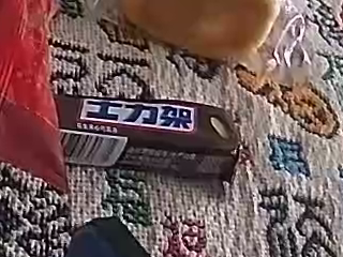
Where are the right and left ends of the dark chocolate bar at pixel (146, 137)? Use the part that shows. (240, 148) and (51, 126)
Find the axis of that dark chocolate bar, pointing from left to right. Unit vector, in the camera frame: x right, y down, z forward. [0.87, 0.11, 0.48]
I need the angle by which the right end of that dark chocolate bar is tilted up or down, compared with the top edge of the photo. 6 degrees down.
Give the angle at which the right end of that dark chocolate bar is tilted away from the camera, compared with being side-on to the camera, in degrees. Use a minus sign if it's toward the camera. 27
